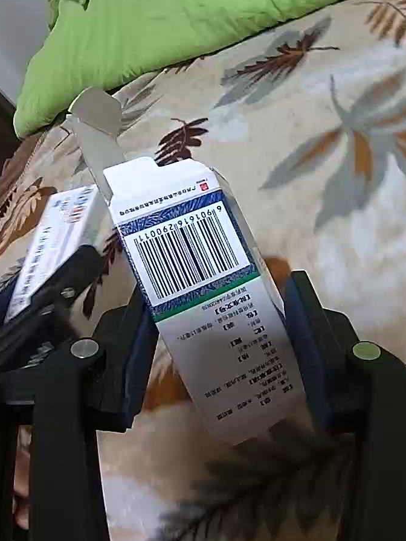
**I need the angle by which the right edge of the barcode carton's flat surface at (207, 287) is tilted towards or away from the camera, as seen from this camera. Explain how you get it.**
Normal (right, down, forward): x=0.11, y=-0.05, z=-0.99
Result: 7° away

